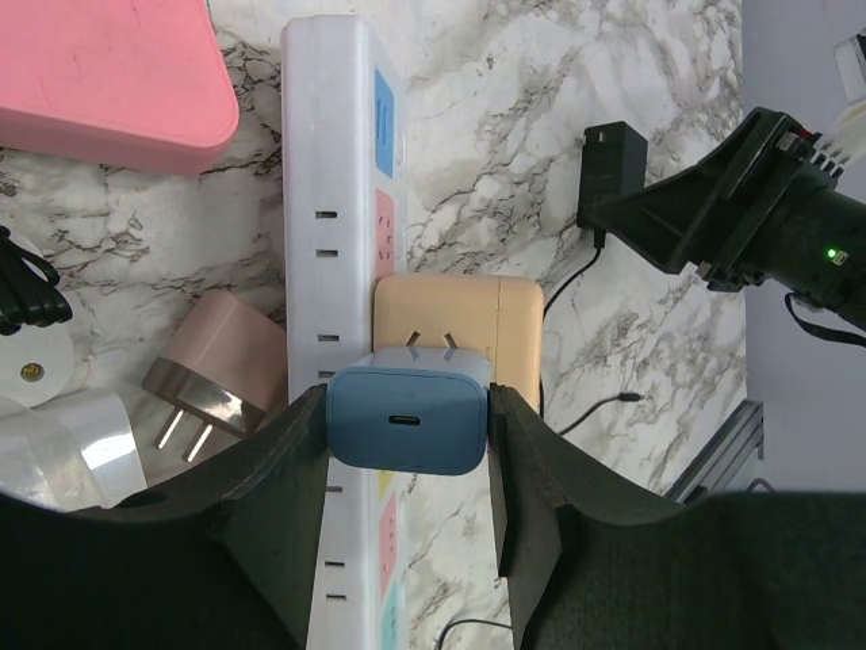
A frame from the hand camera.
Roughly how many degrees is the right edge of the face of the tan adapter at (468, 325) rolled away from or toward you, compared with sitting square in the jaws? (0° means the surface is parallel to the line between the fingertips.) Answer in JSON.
{"direction": "toward", "degrees": 5}
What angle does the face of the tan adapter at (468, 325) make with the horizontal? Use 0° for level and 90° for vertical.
49°
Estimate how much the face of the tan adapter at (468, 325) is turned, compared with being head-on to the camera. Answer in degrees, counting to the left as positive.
2
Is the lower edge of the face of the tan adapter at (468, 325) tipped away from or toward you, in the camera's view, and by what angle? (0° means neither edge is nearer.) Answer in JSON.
{"direction": "away", "degrees": 1}
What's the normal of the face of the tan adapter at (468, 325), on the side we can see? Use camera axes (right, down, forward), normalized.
[-0.10, 0.01, -1.00]
